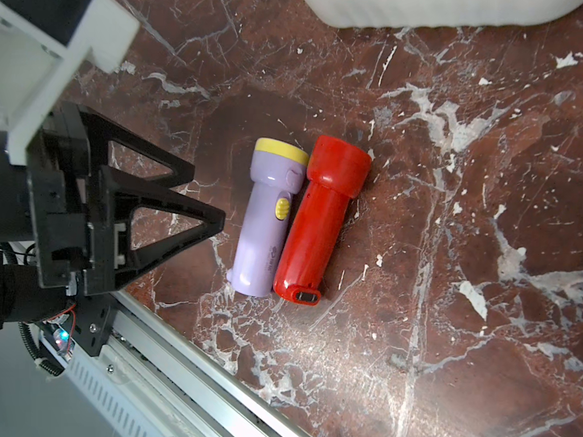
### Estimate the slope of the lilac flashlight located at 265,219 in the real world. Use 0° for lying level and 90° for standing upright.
5°

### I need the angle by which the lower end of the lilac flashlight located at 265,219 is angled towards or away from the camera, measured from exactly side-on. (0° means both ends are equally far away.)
Away by 4°

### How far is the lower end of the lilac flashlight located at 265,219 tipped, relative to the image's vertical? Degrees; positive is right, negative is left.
-14

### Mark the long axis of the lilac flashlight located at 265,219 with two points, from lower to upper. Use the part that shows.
247,295 and 284,142

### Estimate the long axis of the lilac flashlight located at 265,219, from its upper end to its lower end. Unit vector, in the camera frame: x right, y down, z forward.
[-0.27, 0.96, 0.04]

